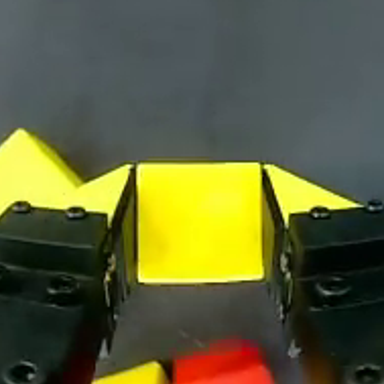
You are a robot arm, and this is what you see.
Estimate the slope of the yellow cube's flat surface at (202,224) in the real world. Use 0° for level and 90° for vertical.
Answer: 4°
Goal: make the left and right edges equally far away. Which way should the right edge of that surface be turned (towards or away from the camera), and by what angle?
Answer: turn it 1° away from the camera
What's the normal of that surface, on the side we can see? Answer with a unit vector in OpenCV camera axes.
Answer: x=-0.03, y=-0.11, z=-0.99
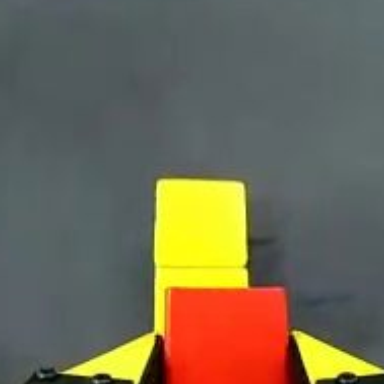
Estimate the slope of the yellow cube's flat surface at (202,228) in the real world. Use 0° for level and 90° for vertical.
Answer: 1°
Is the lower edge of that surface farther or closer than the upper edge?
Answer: closer
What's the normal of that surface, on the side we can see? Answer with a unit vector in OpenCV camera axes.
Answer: x=0.02, y=-0.38, z=-0.93
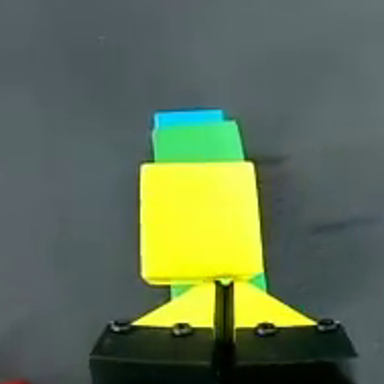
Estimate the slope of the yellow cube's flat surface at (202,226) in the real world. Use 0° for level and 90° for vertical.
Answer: 8°
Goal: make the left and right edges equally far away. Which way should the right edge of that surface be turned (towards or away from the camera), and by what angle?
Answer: turn it 5° away from the camera
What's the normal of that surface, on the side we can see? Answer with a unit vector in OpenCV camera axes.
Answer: x=-0.10, y=-0.21, z=-0.97
